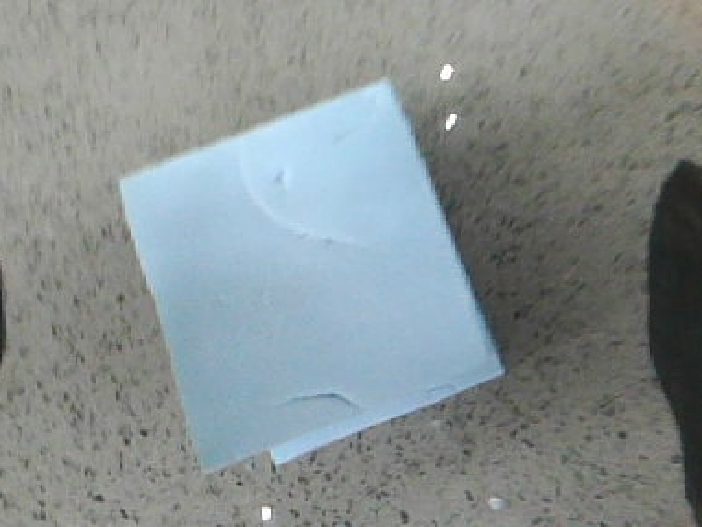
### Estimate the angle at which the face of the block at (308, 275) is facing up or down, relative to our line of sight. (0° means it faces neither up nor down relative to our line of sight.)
Up by 6°

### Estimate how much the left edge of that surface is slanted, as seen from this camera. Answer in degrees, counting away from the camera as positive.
2

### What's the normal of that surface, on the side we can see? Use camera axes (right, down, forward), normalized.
(0.00, -0.11, -0.99)

